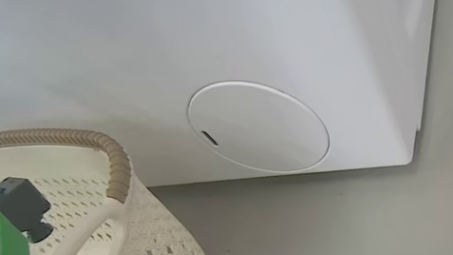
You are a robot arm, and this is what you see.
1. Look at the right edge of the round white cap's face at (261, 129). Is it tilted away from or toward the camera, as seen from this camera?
Toward
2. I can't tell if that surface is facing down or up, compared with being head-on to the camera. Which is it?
Down
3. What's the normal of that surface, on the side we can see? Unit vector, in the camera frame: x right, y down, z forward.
x=-0.26, y=0.80, z=-0.54
